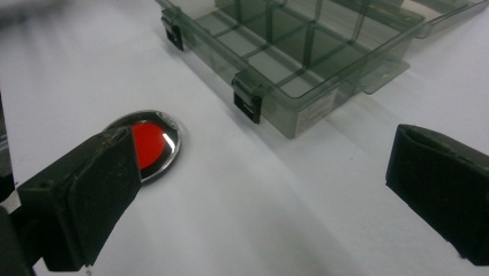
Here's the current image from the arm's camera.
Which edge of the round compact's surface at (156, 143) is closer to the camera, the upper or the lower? Lower
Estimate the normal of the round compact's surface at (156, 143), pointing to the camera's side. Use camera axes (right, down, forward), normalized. (-0.06, -0.58, -0.82)
